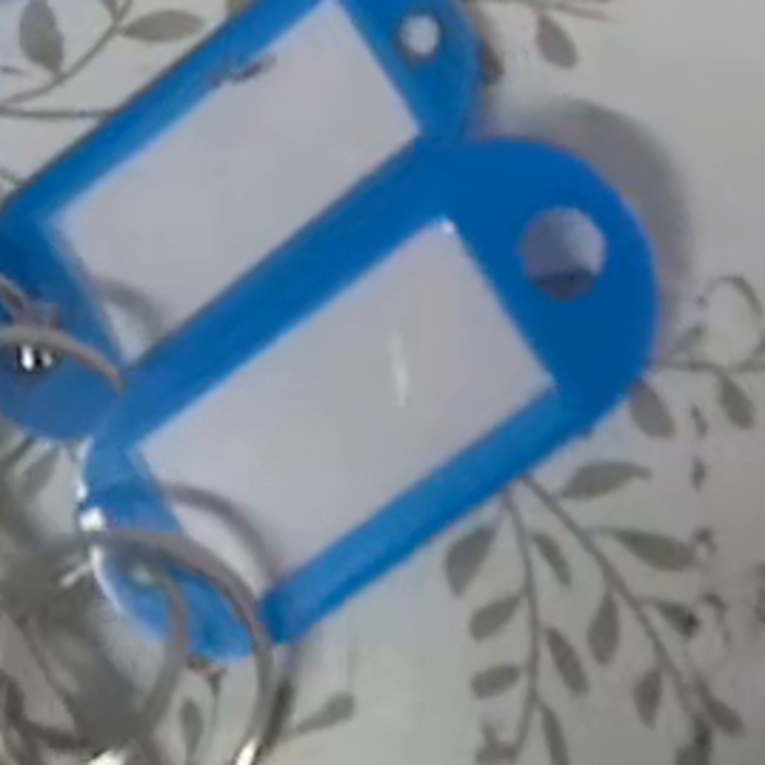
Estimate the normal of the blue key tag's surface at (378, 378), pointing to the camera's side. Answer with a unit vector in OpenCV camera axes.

(-0.28, -0.10, -0.95)

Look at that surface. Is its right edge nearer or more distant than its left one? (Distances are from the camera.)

nearer

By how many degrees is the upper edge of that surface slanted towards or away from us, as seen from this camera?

away by 6 degrees

